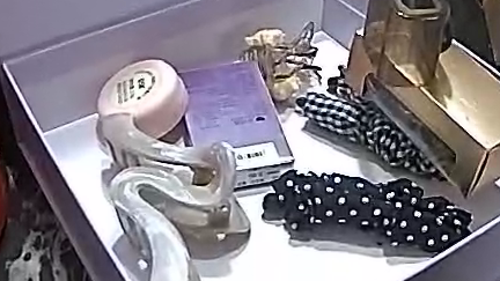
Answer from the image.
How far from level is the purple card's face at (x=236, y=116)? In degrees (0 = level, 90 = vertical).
1°.
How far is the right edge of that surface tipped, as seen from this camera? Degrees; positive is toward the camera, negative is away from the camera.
2
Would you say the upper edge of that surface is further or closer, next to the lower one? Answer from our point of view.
Further.
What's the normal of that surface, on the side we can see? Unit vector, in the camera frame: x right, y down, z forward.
[-0.01, -0.74, -0.68]
